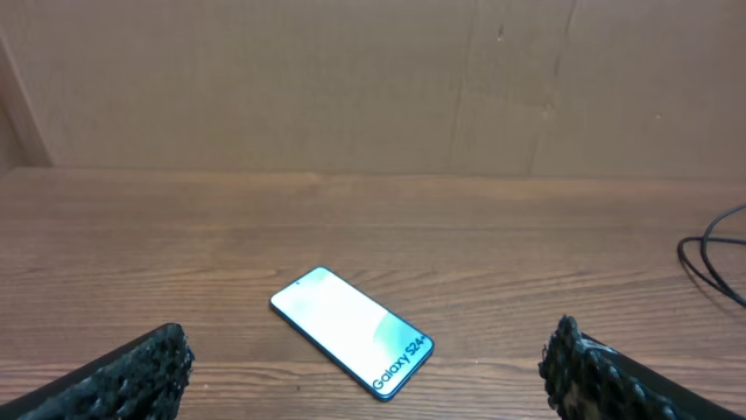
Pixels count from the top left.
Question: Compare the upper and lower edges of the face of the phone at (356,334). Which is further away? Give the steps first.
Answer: Normal (right, down, forward): x=0.01, y=-0.82, z=-0.57
Result: Upper.

